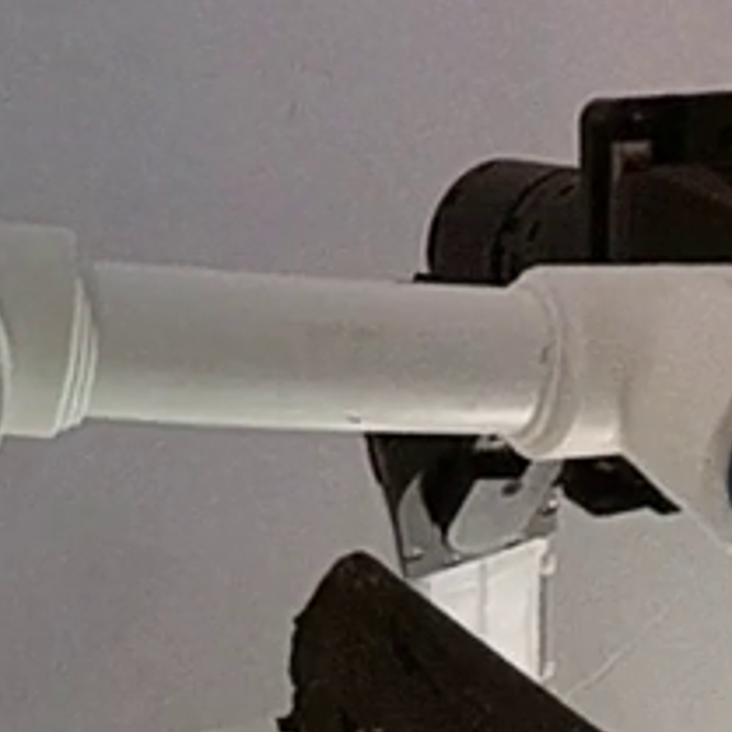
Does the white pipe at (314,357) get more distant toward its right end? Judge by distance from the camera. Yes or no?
yes
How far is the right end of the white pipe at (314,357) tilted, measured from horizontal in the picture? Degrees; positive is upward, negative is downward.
-2
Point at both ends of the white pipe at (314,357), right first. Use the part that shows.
(548,361) and (81,346)
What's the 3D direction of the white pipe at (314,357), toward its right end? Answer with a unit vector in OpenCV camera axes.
[0.92, 0.04, 0.40]
